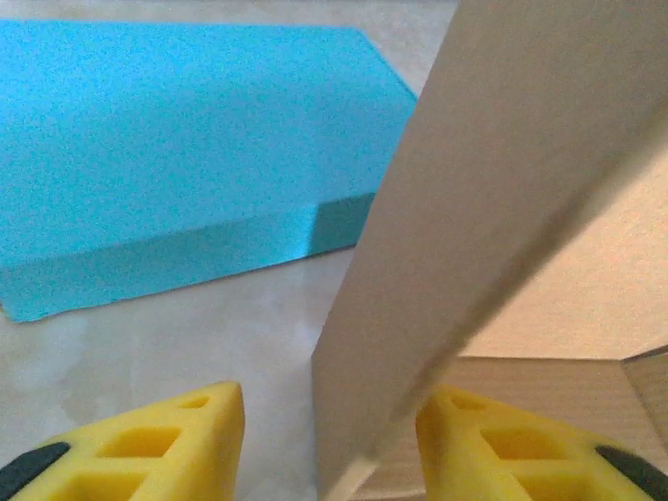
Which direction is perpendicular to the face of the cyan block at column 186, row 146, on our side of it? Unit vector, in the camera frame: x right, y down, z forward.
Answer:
x=0.27, y=-0.56, z=-0.79
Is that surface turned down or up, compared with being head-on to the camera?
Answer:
Up
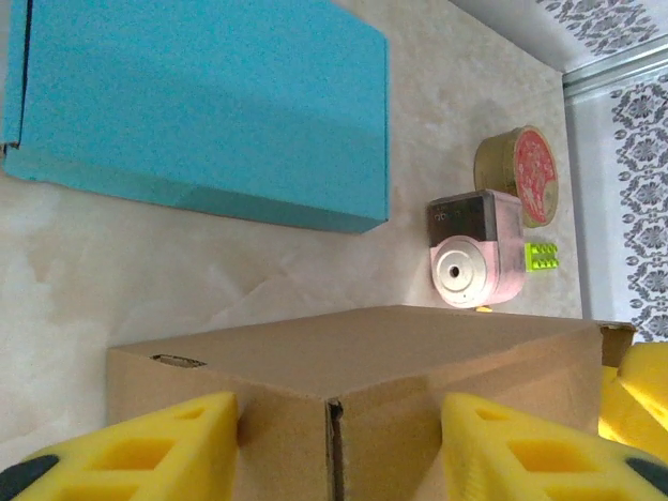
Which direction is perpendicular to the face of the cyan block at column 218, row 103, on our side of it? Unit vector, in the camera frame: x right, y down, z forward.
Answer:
x=0.64, y=-0.07, z=-0.76
